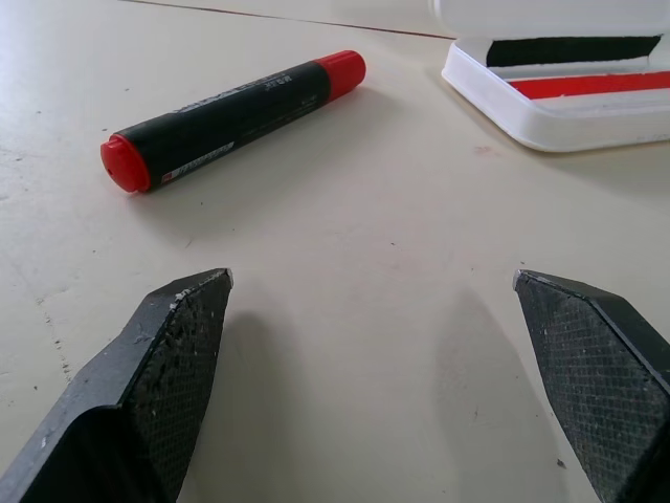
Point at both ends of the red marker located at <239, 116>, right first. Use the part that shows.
<365, 64> and <108, 172>
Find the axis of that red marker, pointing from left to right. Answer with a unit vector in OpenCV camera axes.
[0.63, -0.51, 0.58]
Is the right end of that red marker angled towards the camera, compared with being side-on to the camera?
no
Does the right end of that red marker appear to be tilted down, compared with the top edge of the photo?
no
